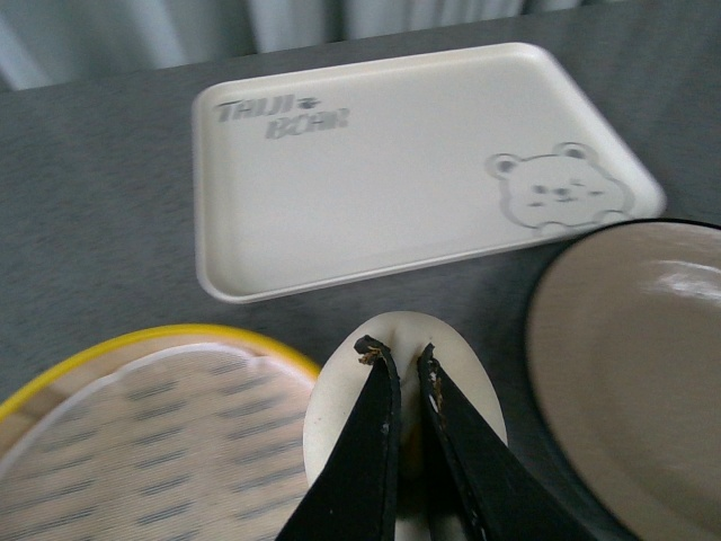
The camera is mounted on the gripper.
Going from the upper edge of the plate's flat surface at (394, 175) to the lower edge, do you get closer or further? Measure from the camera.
Closer
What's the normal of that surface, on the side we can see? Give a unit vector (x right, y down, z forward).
[0.00, -0.60, -0.80]
